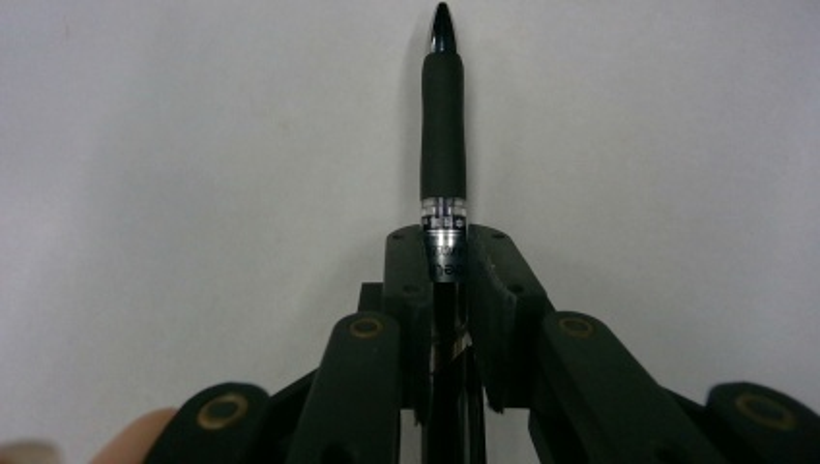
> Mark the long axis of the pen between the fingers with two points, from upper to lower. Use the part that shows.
(440, 4) and (444, 281)
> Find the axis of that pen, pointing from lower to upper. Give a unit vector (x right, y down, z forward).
(0.00, -0.99, 0.17)
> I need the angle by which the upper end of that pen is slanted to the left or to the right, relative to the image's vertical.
1° to the left
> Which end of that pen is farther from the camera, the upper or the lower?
the upper end
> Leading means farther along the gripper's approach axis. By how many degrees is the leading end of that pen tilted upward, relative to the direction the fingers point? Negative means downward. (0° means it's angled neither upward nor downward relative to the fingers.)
63
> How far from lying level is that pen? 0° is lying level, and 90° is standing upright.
1°
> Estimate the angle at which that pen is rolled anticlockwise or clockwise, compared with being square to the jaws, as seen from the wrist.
0°
